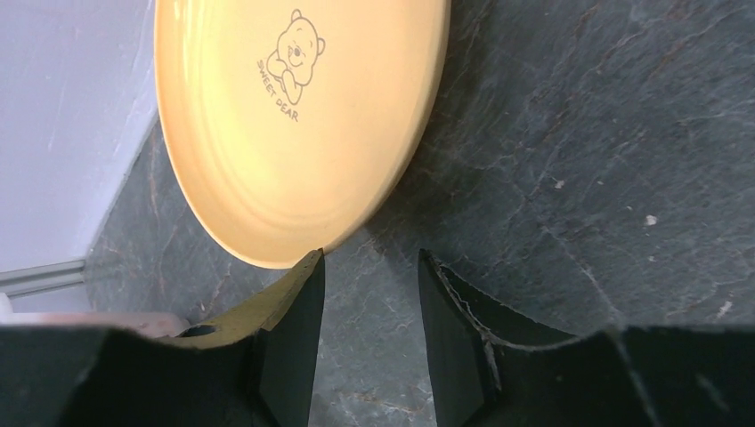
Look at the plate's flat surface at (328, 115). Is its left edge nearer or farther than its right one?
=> Farther.
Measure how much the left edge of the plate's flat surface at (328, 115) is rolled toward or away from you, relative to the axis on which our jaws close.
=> 38 deg away from me.
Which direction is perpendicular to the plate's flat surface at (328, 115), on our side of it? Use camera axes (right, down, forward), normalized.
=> [-0.61, 0.11, -0.78]
